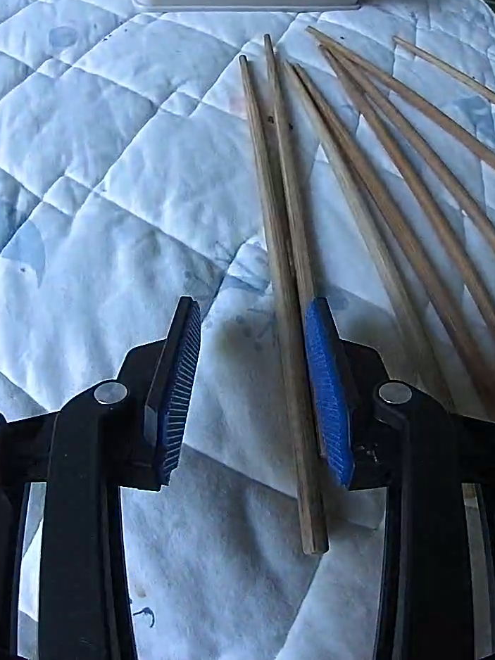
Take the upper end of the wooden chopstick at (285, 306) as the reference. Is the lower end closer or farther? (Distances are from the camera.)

Closer

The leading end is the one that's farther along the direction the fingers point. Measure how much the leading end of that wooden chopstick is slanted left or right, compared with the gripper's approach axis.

Left by 6°

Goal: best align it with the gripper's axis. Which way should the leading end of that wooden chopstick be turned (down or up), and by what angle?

Turn it down by 35°

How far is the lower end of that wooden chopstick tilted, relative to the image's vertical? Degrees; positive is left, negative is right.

-8

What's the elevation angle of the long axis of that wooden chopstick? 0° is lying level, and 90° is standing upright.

1°

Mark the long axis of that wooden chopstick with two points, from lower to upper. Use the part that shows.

(320, 554) and (246, 54)

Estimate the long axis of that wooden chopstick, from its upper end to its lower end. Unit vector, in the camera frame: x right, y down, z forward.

(0.09, 0.92, -0.39)

